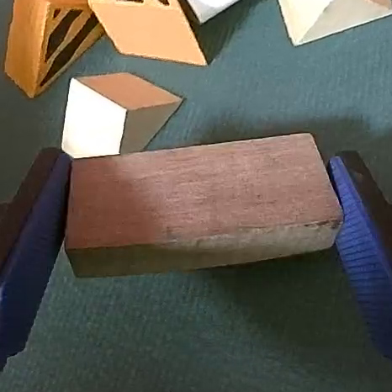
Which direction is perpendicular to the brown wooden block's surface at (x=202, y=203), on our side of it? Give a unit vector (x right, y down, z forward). [-0.03, -0.56, -0.83]
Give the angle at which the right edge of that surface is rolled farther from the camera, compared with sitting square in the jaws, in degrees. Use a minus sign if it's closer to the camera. -2
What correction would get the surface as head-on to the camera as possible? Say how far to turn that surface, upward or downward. Turn it 34 deg downward.
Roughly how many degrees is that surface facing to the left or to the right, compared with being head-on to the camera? 2 deg to the left.
